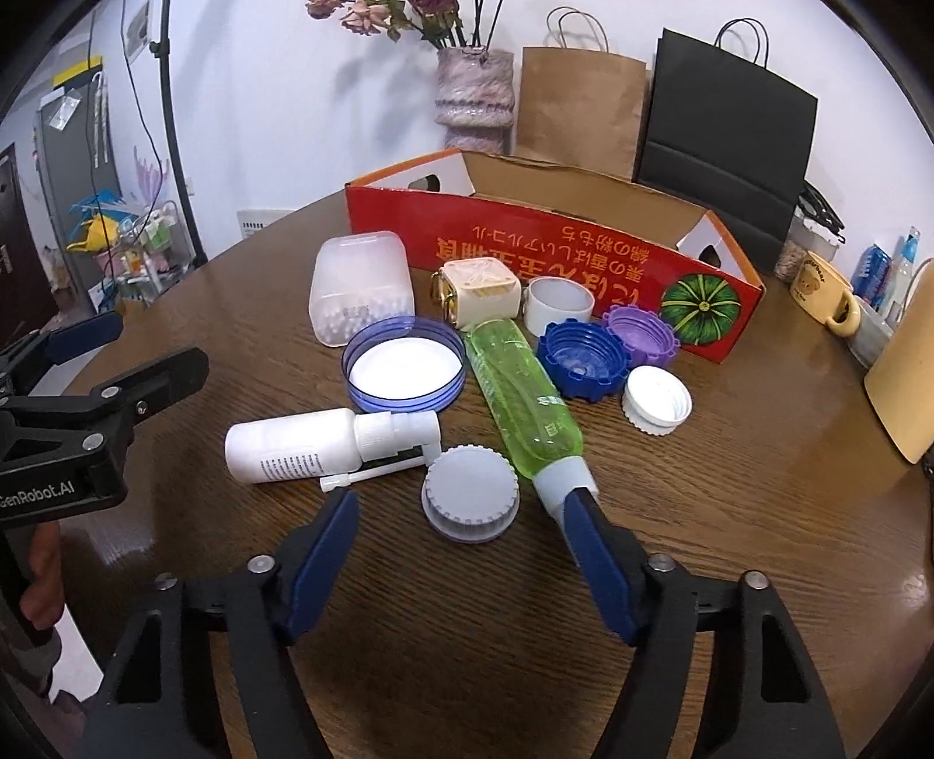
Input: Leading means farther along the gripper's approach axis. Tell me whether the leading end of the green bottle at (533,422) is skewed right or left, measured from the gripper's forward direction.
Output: Left.
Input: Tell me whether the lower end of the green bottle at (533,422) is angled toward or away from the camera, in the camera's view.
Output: Toward.
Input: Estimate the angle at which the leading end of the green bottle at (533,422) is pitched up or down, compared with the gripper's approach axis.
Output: Up by 34°.
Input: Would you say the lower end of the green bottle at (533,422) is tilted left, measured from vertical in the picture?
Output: No.
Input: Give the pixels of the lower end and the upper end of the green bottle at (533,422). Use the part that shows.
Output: (578,522) and (485,322)
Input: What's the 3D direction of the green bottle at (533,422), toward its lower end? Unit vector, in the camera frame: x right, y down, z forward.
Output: [0.26, 0.70, -0.66]
